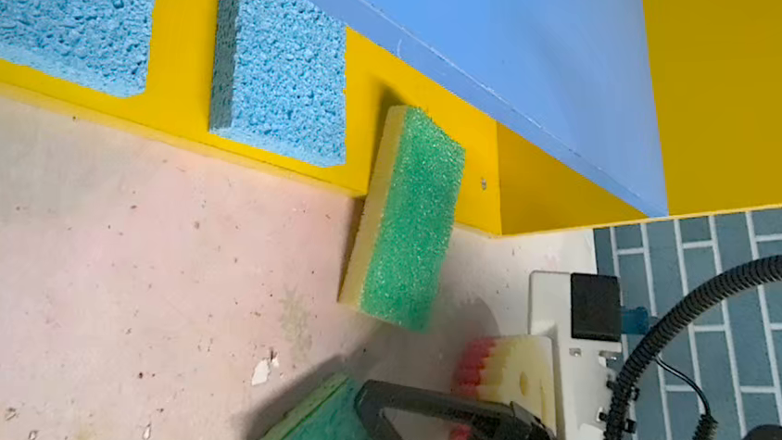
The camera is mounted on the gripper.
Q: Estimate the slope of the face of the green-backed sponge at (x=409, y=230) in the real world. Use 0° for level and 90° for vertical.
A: 7°.
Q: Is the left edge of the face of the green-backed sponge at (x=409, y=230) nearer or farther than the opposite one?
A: Nearer.
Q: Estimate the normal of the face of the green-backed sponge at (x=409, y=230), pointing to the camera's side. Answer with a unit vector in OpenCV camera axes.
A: x=0.80, y=0.02, z=-0.61
